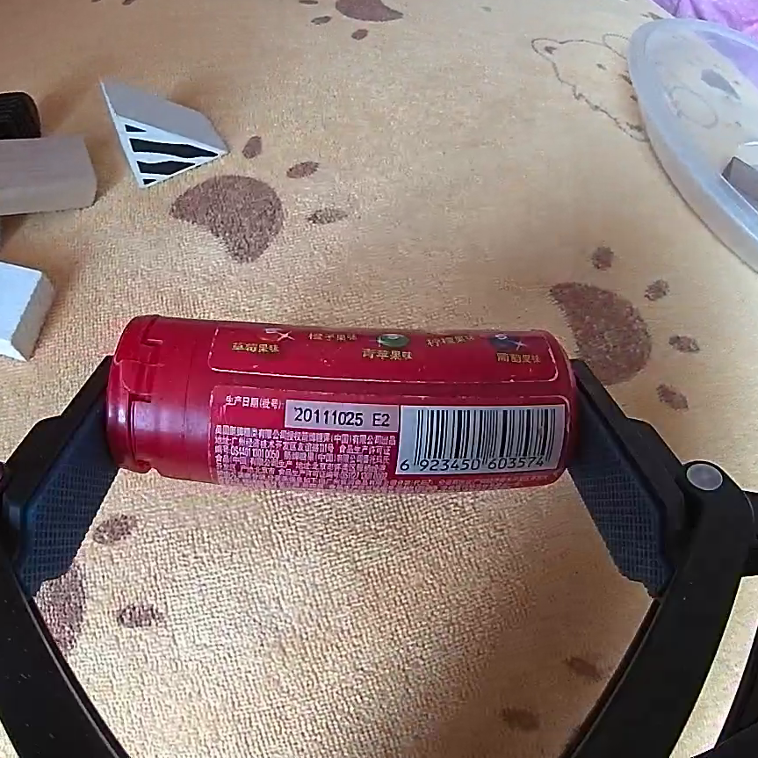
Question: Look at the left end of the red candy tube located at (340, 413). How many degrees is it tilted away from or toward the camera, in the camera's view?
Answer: Toward the camera by 2°

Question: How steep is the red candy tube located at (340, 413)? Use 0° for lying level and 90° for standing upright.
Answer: 0°

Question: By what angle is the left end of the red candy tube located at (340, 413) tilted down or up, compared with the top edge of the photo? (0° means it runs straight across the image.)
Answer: Up by 3°

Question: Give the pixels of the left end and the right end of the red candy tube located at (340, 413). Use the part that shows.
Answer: (107, 388) and (575, 412)

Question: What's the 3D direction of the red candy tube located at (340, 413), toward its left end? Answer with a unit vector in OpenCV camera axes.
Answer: x=-0.99, y=-0.04, z=-0.10

